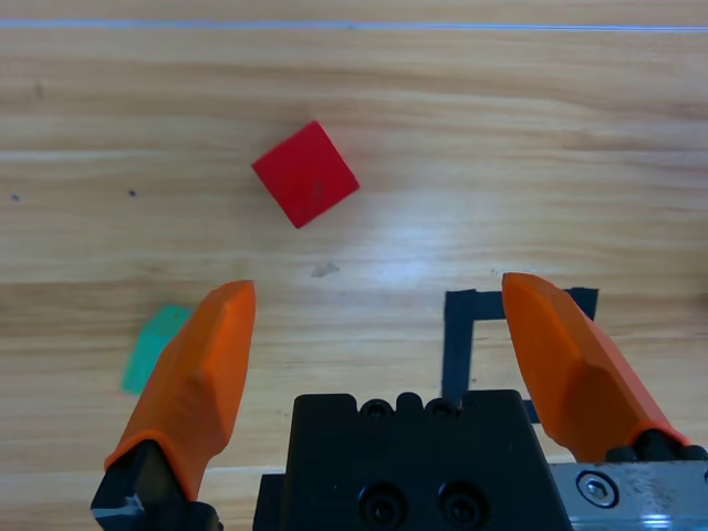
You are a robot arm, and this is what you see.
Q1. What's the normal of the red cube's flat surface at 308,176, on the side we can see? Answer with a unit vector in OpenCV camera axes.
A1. [0.05, 0.29, -0.96]

